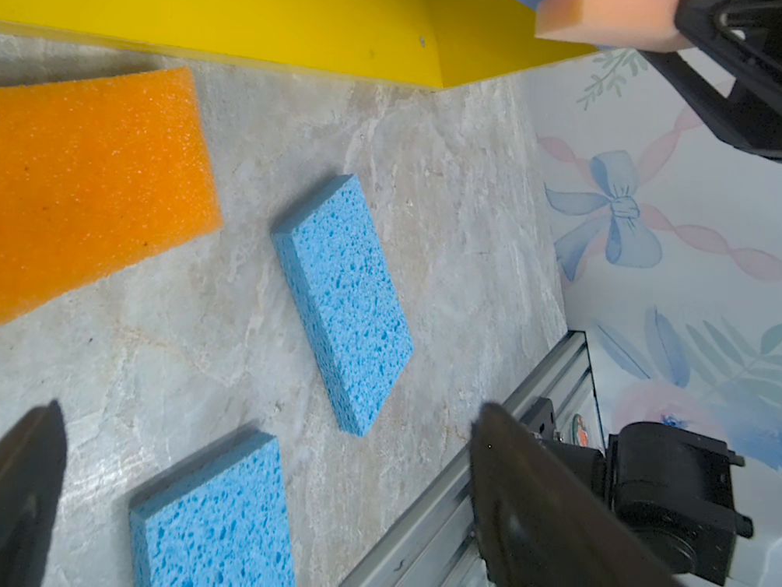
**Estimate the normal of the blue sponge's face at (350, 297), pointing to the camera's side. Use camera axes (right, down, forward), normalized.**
(0.86, 0.00, -0.50)

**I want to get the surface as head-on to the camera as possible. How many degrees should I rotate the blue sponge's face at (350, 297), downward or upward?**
Turn it up by 1 degree

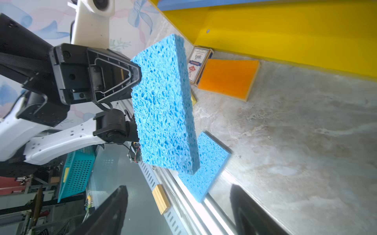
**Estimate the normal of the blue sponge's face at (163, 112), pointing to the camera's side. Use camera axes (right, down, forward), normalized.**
(-0.51, 0.18, -0.84)

